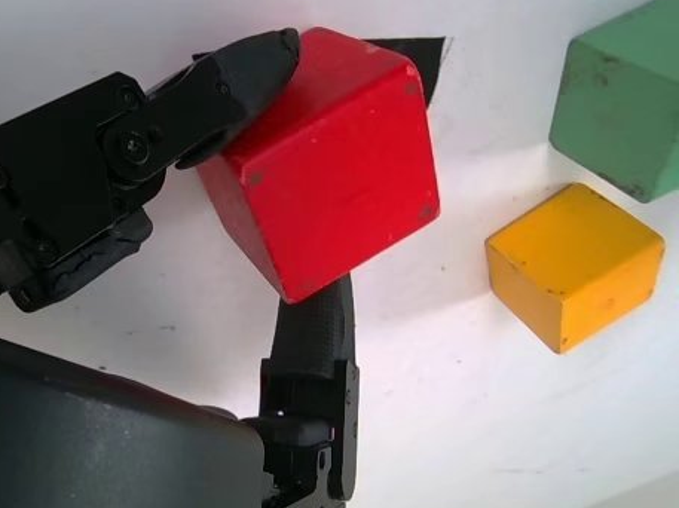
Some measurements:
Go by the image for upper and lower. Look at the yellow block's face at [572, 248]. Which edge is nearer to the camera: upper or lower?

the lower edge

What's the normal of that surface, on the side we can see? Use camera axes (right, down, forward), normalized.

[-0.20, -0.61, -0.76]

